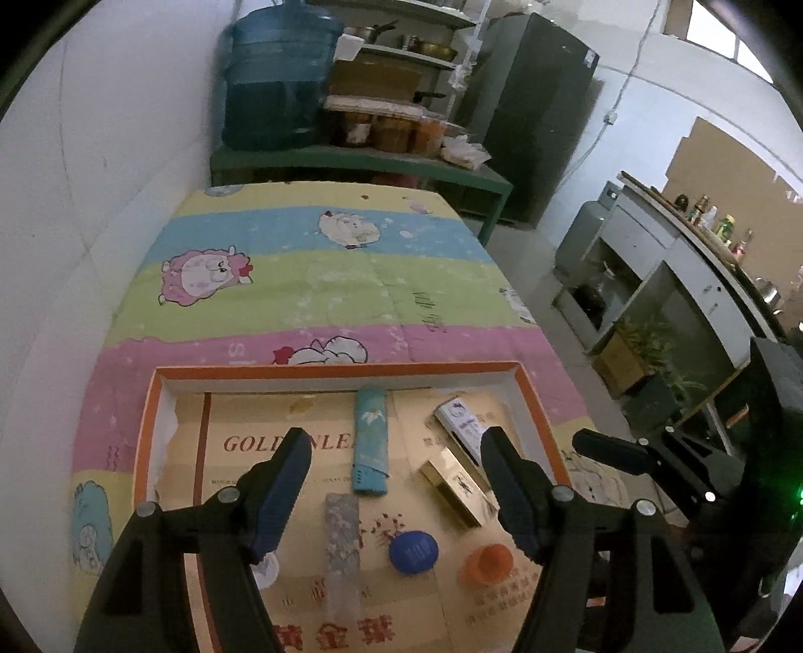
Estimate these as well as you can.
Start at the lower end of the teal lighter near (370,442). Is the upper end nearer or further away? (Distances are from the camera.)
Further away.

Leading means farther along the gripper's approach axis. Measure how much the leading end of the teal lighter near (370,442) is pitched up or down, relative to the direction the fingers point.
31 deg up.

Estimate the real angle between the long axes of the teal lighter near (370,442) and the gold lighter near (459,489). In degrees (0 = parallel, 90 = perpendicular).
38 deg.

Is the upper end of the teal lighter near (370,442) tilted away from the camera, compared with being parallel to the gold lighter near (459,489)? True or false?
True.

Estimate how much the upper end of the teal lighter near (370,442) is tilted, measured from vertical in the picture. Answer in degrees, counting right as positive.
1

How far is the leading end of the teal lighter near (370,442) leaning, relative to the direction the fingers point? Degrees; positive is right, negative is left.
-2

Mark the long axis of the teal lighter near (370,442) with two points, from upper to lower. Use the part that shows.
(371,388) and (369,495)

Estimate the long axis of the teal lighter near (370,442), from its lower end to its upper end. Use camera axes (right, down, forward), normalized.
[-0.04, -0.67, 0.74]

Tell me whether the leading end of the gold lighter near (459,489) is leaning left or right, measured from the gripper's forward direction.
Left.

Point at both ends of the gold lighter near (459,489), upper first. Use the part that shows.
(431,455) and (488,522)

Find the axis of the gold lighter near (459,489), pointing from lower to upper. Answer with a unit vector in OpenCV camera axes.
[-0.61, -0.66, 0.44]

